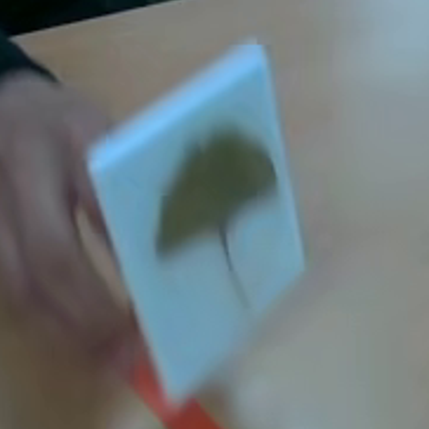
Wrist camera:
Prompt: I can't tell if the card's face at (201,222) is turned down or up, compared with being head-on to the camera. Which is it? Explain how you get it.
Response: Normal (right, down, forward): [0.77, 0.19, -0.61]
Result: down

